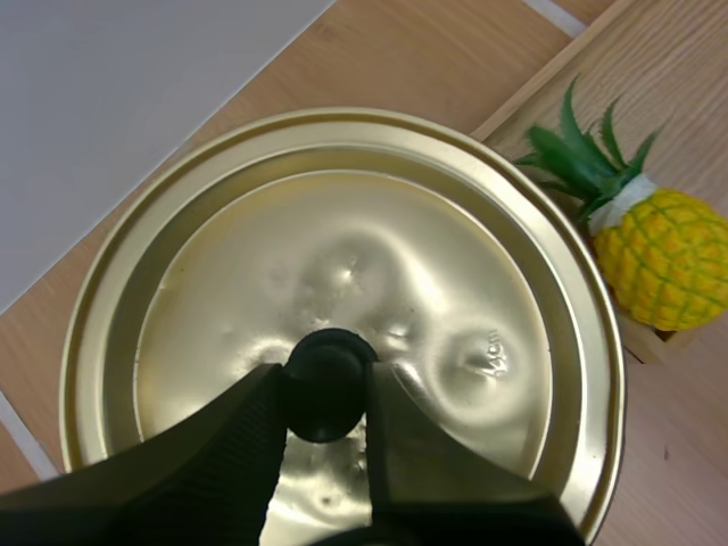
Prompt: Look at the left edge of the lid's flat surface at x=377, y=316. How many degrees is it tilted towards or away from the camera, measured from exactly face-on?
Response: 3° away

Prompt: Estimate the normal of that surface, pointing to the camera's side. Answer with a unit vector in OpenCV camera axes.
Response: (-0.08, -0.02, -1.00)

